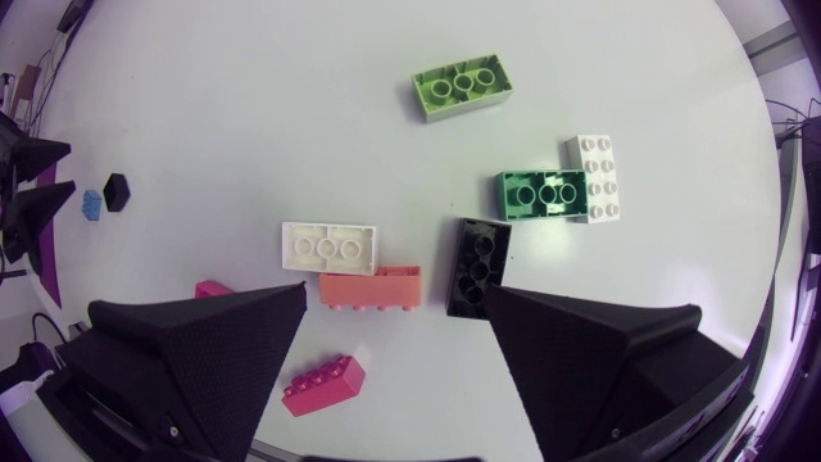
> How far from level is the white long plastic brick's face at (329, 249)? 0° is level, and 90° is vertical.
3 degrees
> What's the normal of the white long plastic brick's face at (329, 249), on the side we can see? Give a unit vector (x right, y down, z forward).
[-0.04, 0.00, -1.00]
